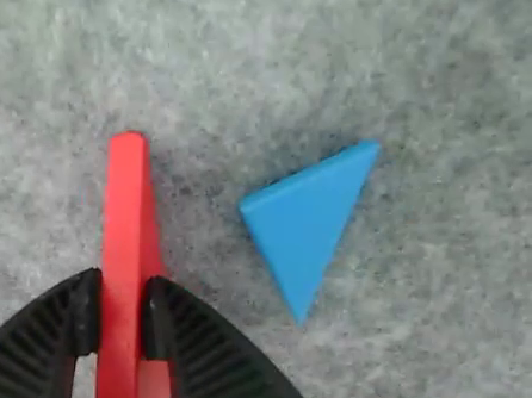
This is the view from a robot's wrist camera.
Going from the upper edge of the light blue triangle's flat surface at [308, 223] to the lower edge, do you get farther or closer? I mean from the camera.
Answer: farther
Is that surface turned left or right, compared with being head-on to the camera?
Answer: right
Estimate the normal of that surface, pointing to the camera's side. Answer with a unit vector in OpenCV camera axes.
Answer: x=0.21, y=0.30, z=-0.93
